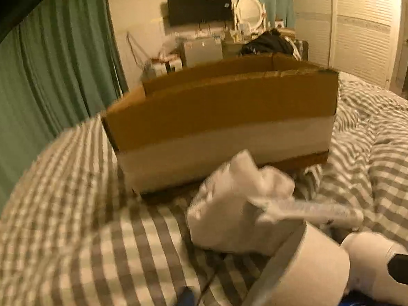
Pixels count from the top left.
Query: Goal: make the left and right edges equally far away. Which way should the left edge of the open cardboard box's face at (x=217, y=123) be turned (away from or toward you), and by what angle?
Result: turn it away from me by 9 deg
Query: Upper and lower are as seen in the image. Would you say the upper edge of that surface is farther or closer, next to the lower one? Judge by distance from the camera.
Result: closer
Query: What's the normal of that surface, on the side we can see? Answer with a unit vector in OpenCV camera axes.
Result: (0.10, 0.45, -0.89)
